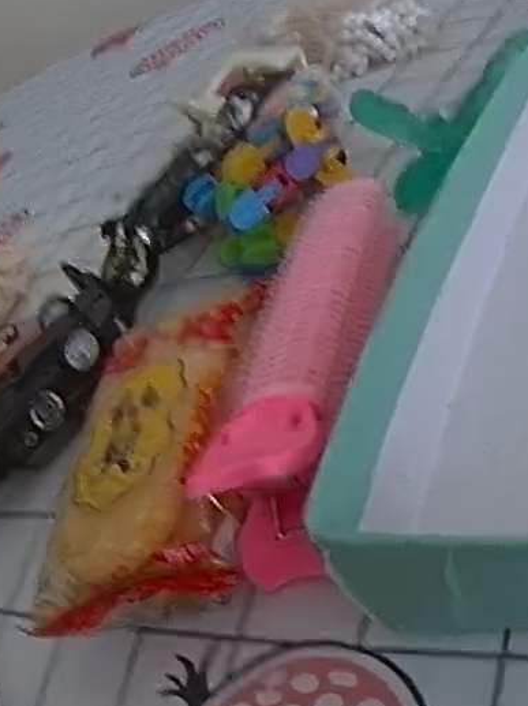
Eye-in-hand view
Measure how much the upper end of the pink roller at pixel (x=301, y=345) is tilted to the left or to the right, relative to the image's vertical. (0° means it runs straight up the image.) 21° right
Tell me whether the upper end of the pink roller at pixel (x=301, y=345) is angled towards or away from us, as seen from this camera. away
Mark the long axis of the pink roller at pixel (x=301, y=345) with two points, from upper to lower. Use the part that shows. (x=372, y=181) and (x=245, y=515)
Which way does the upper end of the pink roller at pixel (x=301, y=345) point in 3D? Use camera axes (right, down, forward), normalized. [0.27, -0.64, 0.72]
